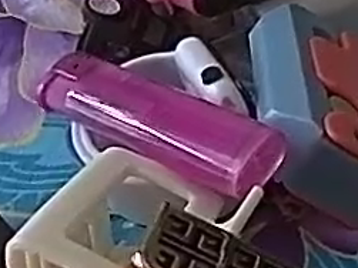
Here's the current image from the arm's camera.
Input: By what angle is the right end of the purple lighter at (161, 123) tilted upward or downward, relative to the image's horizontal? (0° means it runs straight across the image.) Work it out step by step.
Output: Ends: right (275, 177); left (45, 71)
Result: 25° down
